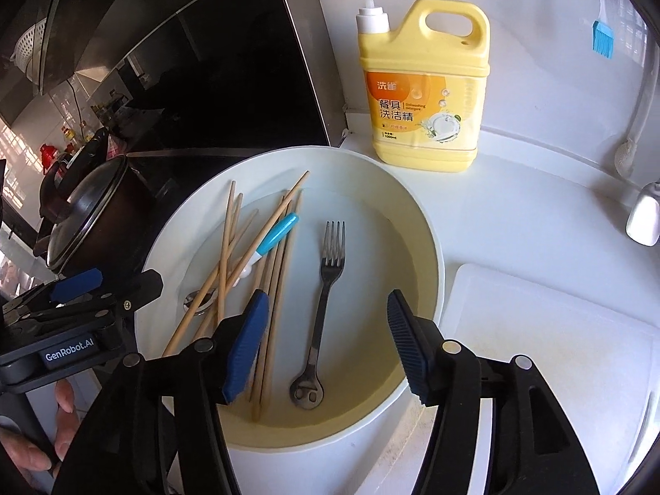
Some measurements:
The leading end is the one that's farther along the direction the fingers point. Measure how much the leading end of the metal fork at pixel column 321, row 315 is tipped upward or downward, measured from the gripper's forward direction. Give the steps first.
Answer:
Ends: upper column 340, row 221; lower column 301, row 408
Axis, lower to upper (right, down, forward): [0.18, -0.86, 0.47]
Fingers: [-0.01, -0.29, 0.96]
Result: 45 degrees up.
